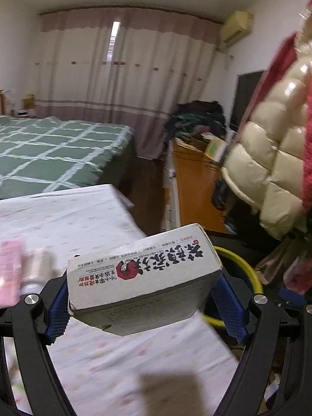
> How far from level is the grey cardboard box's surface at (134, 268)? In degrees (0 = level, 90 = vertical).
24°
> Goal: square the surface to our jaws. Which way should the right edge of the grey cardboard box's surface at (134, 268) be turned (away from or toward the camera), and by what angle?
turn it away from the camera by 8°
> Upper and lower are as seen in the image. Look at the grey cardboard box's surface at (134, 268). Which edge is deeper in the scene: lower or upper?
the upper edge
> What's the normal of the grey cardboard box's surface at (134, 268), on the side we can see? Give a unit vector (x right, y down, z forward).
x=-0.07, y=-0.62, z=-0.79
